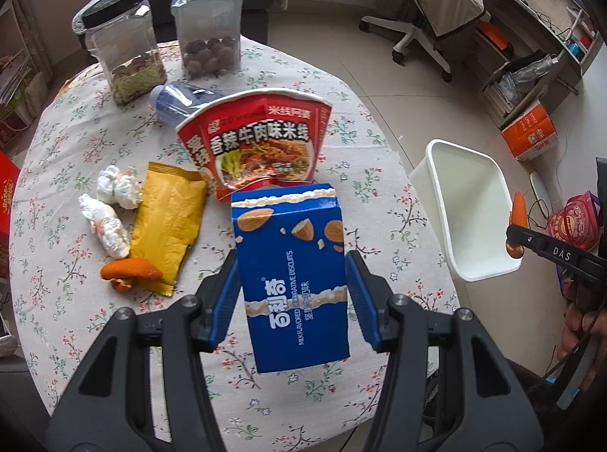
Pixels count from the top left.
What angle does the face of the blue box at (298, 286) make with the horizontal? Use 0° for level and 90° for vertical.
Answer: 19 deg.
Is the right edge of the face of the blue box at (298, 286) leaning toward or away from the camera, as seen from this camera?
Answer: Away from the camera.
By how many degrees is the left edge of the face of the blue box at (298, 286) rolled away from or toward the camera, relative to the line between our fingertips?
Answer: Toward the camera by 6 deg.
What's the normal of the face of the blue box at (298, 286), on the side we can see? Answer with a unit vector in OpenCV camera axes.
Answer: x=0.17, y=0.04, z=-0.99
